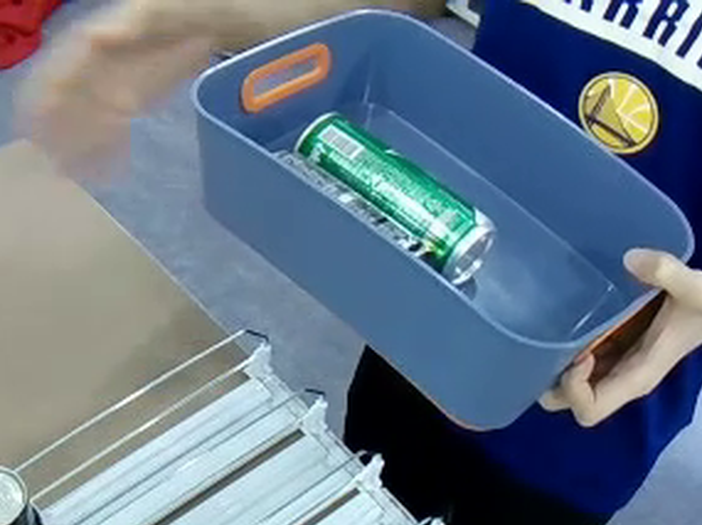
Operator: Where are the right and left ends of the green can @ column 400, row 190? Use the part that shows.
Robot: column 486, row 261 and column 311, row 124
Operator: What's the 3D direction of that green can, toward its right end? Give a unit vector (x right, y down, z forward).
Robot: x=0.71, y=0.61, z=-0.35
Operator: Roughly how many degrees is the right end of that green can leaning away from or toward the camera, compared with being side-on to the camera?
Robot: 22° toward
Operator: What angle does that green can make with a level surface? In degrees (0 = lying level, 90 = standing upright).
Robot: 3°
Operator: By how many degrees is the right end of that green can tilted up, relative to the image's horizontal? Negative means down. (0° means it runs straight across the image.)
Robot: -38
